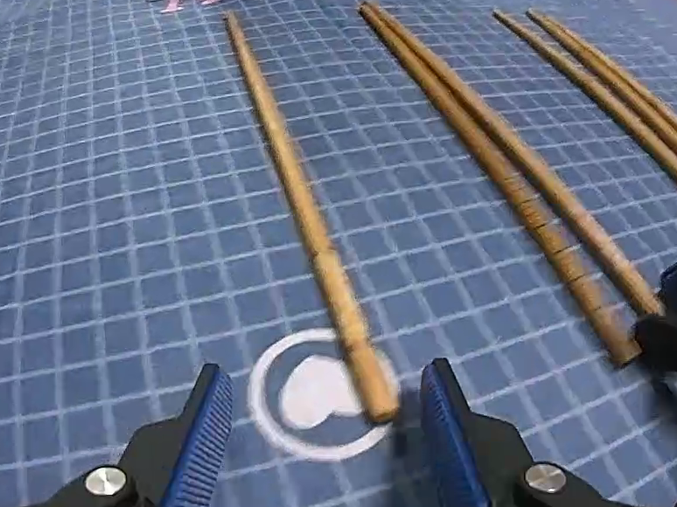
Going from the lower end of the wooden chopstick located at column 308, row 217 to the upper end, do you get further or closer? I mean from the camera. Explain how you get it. Ends: upper column 229, row 13; lower column 388, row 421
Axis, lower to upper (right, down, forward): x=-0.30, y=-0.72, z=0.63
Result: Further
